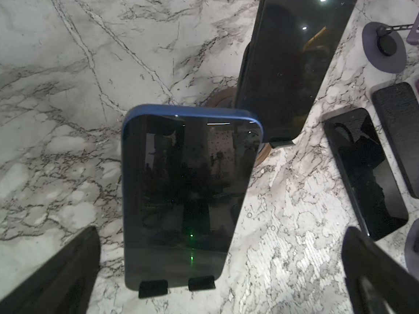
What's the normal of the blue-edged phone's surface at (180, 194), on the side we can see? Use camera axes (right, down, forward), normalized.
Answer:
x=0.14, y=0.67, z=-0.73
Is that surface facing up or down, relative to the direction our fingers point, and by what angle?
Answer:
down by 3°
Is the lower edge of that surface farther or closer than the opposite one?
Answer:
farther
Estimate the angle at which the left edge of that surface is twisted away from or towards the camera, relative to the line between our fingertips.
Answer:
towards by 9°
